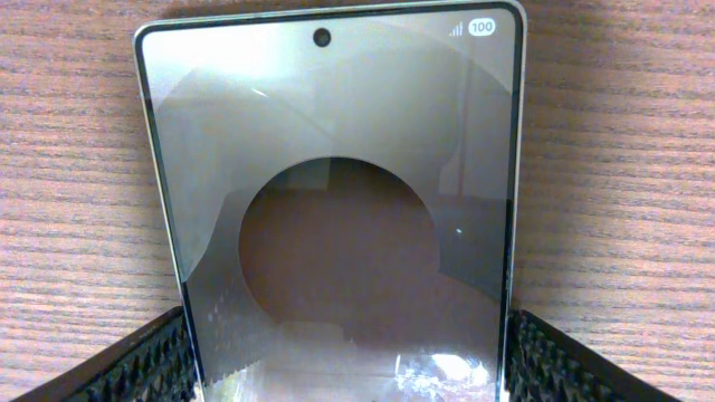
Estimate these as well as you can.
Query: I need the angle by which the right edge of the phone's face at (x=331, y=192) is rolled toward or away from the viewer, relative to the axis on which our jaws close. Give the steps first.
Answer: Normal (right, down, forward): [-0.03, 0.26, -0.96]
Line between the fingertips: [1.00, 0.01, -0.01]
Result: 1° toward
